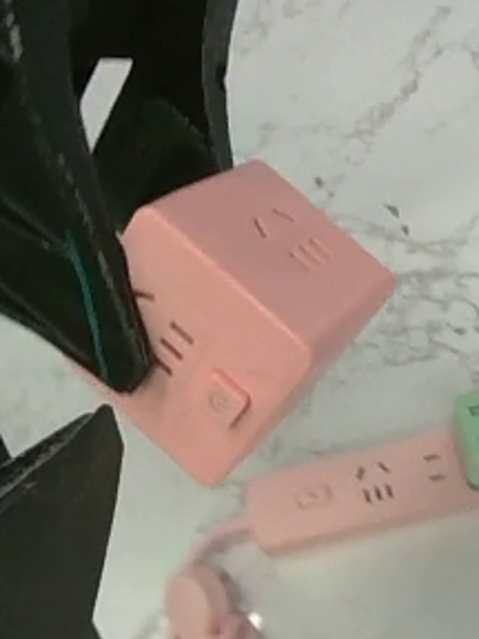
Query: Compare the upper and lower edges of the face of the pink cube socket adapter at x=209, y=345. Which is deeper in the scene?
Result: lower
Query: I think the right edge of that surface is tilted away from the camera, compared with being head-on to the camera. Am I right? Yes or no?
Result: no
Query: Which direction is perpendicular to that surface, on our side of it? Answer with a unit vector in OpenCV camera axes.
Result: [-0.46, 0.34, -0.82]
